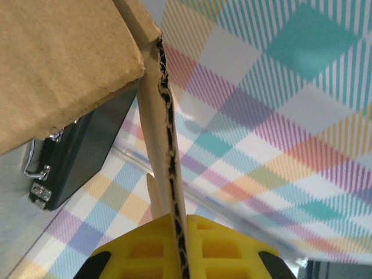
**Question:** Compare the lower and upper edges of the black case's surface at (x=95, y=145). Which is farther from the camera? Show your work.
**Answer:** Normal (right, down, forward): (0.85, 0.53, 0.02)
Result: Lower.

